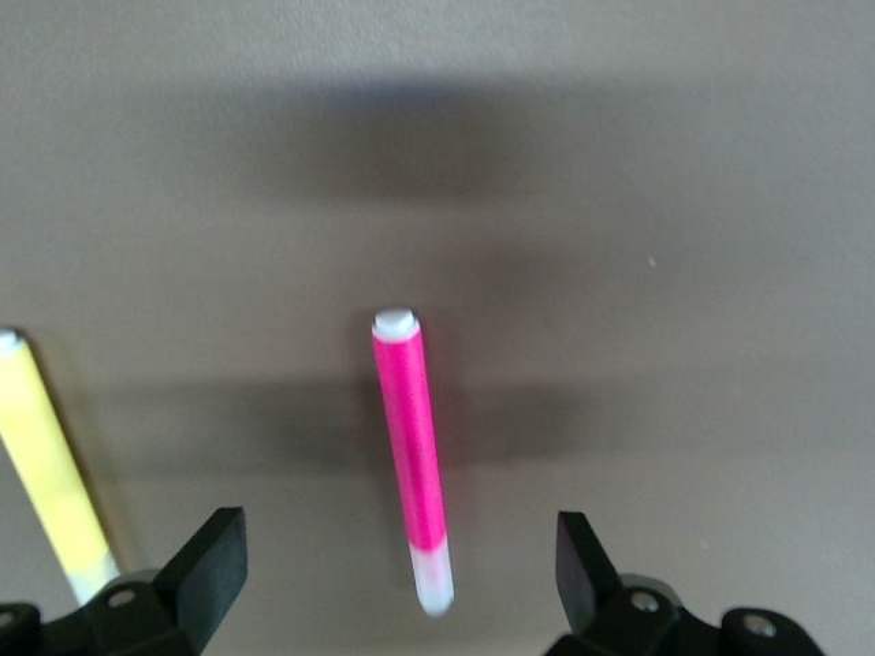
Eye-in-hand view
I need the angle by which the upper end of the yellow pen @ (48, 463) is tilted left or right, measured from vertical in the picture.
left by 20°
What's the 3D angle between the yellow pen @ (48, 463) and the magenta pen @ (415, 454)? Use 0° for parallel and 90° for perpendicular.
5°
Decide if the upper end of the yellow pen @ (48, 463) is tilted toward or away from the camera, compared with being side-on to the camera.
toward
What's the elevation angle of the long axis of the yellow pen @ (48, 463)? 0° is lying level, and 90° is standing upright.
0°
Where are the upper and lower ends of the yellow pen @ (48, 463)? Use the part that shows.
(0, 330) and (96, 596)
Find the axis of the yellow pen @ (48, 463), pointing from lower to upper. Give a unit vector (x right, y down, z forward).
(0.01, -0.92, -0.40)
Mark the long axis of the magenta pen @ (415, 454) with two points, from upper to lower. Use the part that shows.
(397, 309) and (436, 616)
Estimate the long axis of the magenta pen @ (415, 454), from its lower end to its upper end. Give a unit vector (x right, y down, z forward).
(-0.09, -0.91, -0.42)
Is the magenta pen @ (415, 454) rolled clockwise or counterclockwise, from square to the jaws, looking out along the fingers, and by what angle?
counterclockwise by 4°
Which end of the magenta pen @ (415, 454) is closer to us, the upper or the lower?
upper
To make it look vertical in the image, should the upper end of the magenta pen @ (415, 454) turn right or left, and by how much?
turn it right by 7°
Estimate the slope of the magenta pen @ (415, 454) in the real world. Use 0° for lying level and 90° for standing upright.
1°
